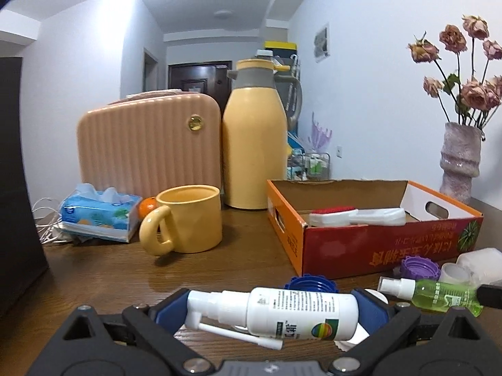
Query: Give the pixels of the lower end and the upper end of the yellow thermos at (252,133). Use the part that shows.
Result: (251,210) and (255,57)
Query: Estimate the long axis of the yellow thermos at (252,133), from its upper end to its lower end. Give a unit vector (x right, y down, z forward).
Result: [-0.01, 0.99, 0.12]
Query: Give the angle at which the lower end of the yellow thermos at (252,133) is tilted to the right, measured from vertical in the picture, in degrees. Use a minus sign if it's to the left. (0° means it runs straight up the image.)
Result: -1
